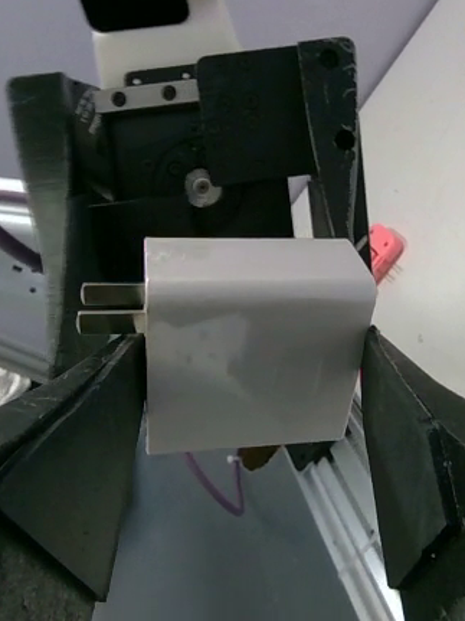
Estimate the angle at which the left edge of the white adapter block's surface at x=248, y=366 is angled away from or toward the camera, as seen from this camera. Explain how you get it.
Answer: Normal (right, down, forward): [0.11, 0.57, -0.82]
Result: 10 degrees toward
